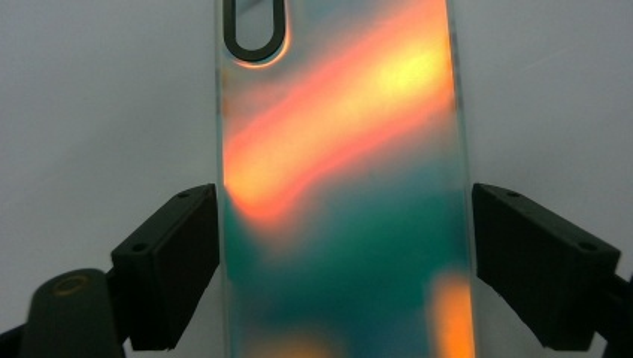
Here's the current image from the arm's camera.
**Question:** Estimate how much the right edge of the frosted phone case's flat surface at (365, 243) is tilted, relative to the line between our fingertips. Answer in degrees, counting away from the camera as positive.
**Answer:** -2

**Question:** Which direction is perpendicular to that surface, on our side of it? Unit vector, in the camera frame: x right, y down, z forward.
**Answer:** (-0.03, -0.03, -1.00)

